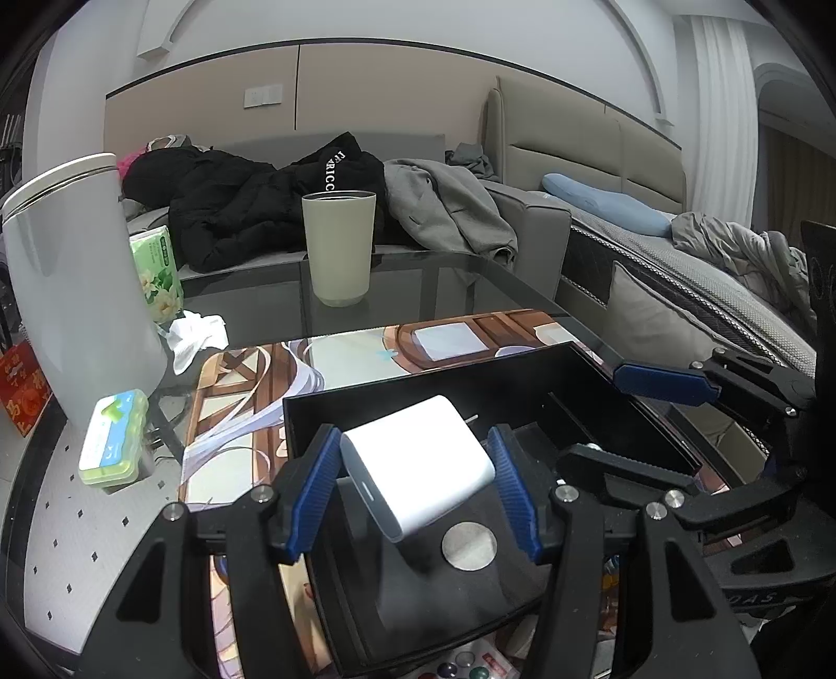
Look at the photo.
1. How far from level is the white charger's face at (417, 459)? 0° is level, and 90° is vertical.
21 degrees
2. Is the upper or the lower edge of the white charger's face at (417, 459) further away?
Upper
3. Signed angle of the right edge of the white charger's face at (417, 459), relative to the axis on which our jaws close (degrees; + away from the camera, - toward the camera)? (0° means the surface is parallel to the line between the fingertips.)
12
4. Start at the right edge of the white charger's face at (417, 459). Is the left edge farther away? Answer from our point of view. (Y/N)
N
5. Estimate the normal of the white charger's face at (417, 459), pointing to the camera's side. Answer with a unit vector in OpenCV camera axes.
[0.23, -0.61, -0.75]
